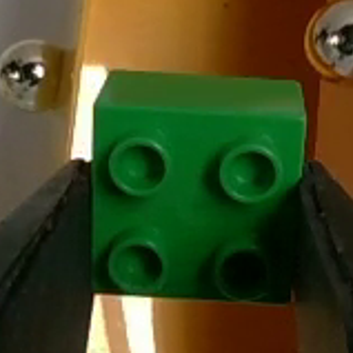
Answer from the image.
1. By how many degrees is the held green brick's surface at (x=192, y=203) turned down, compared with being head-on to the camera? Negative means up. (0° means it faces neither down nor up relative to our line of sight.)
23
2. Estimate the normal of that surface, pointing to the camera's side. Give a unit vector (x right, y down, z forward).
[-0.03, 0.36, -0.93]
